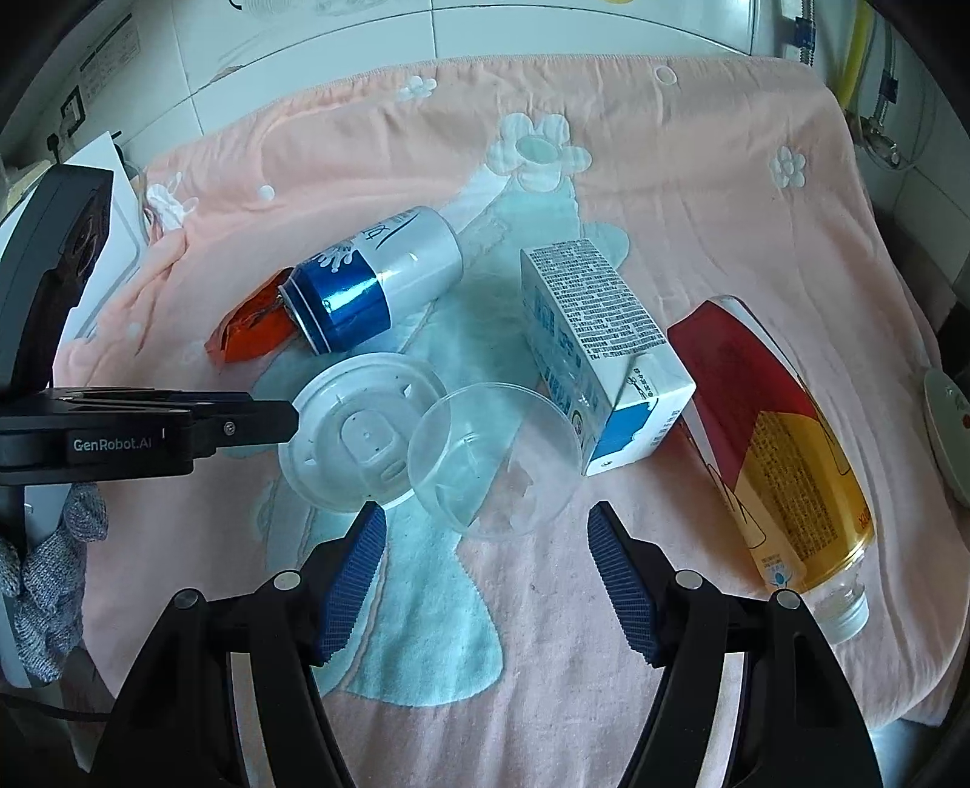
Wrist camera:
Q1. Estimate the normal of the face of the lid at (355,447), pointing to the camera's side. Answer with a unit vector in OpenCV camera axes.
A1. [-0.03, -0.58, -0.82]

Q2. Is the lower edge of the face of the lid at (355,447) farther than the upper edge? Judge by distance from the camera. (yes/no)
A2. no

